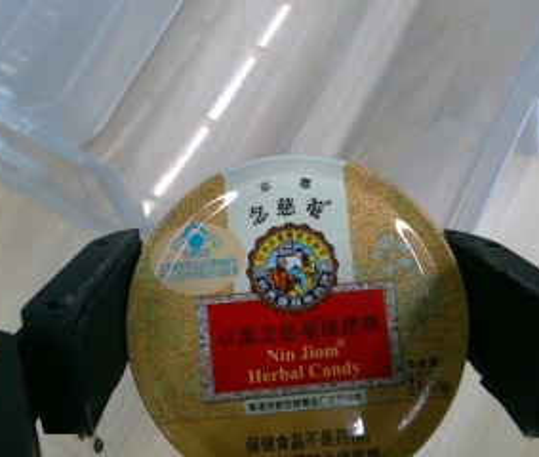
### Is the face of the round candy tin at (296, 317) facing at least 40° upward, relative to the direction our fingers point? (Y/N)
N

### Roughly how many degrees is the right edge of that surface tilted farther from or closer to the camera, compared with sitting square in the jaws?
Closer by 1°.

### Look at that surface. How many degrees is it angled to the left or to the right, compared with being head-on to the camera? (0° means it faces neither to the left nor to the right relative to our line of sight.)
Right by 5°.

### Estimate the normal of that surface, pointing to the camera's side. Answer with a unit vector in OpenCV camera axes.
(0.03, -0.05, -1.00)

